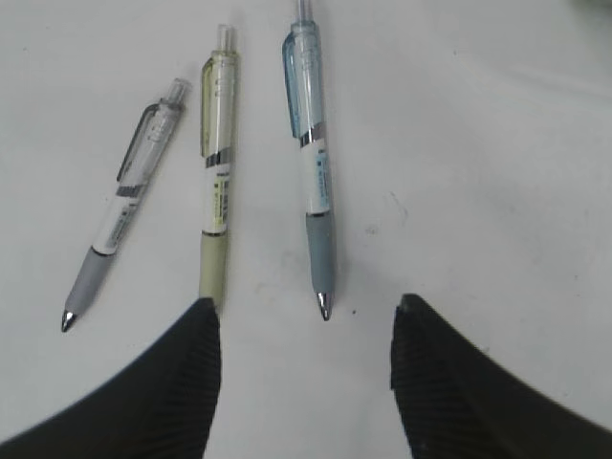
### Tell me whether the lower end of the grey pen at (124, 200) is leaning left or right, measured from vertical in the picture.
left

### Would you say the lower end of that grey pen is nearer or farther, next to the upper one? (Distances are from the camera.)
farther

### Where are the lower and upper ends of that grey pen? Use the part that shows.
(66, 332) and (178, 77)

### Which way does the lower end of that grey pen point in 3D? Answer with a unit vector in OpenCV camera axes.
[-0.47, 0.83, 0.30]

